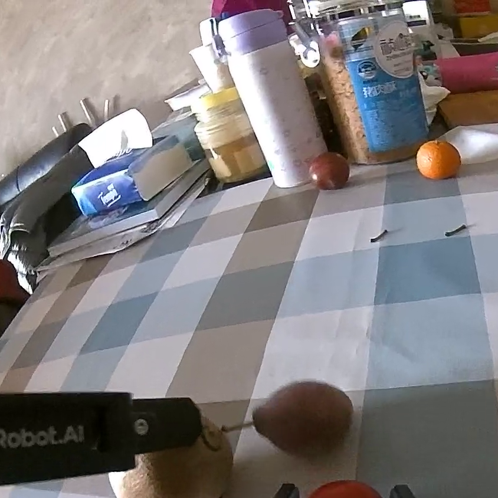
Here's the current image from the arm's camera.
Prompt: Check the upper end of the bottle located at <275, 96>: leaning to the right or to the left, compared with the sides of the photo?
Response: left

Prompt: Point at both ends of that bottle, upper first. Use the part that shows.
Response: <247, 11> and <302, 184>

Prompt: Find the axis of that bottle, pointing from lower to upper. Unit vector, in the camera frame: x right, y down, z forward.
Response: (-0.35, -0.84, -0.41)

